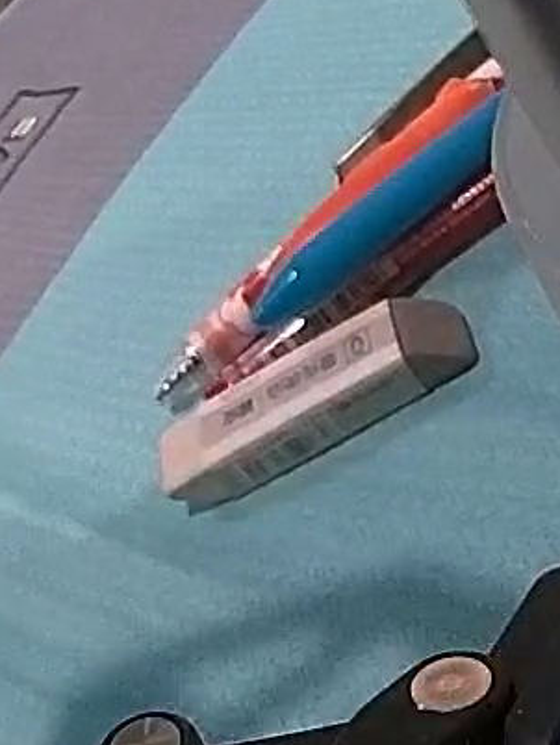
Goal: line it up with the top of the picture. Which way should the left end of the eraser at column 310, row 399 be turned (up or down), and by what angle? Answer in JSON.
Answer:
{"turn": "up", "degrees": 30}
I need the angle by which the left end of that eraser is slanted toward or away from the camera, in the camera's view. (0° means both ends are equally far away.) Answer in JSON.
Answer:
{"direction": "away", "degrees": 16}
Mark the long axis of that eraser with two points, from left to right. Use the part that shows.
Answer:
column 162, row 485 and column 462, row 315
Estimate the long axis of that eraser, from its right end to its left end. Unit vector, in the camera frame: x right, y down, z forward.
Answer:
[-0.85, 0.46, 0.28]
